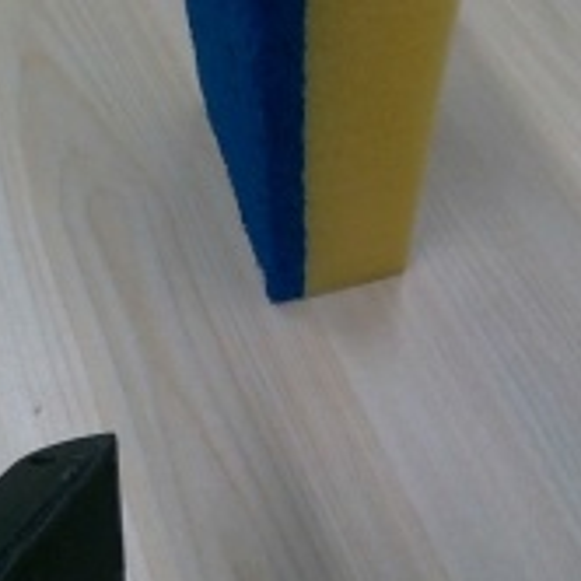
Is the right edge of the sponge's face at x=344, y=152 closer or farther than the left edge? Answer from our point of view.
Farther.
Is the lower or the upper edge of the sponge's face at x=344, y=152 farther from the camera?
The lower edge.
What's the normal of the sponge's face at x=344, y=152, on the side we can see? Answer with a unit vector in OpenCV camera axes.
[0.26, 0.82, -0.52]
